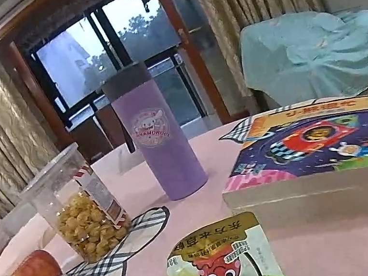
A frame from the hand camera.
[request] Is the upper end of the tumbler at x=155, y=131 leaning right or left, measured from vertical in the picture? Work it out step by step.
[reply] Ends: upper x=118, y=71; lower x=193, y=193
Result: left
